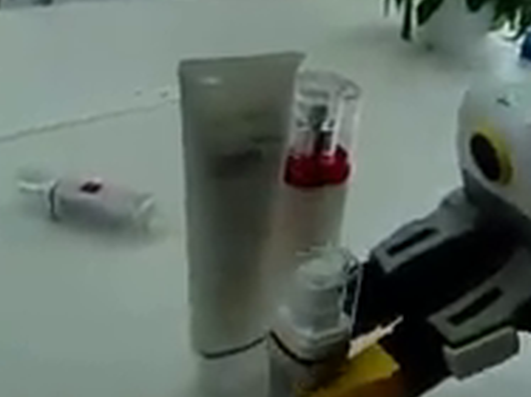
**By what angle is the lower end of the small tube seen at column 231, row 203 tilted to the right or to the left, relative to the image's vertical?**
to the left by 2°

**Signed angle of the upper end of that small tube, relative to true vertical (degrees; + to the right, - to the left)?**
-2

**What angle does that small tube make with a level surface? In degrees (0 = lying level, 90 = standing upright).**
87°

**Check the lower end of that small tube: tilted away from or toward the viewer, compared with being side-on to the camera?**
away from the viewer

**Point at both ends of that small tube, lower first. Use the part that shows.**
column 229, row 356 and column 239, row 50

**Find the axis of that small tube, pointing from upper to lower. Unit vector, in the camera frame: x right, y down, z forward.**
(-0.06, 0.89, 0.45)

